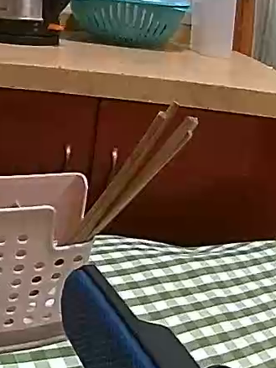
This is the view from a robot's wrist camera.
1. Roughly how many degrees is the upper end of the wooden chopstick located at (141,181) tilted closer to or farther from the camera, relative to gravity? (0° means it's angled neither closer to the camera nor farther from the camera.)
closer to the camera by 6 degrees
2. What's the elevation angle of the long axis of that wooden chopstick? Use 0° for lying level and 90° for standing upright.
59 degrees
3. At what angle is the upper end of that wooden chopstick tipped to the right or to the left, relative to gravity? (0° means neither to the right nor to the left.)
to the right by 30 degrees
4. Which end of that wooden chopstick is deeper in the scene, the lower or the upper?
the lower end
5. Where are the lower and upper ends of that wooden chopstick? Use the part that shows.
(83,242) and (195,117)
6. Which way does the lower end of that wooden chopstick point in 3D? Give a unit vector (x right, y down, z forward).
x=-0.63, y=0.67, z=0.39
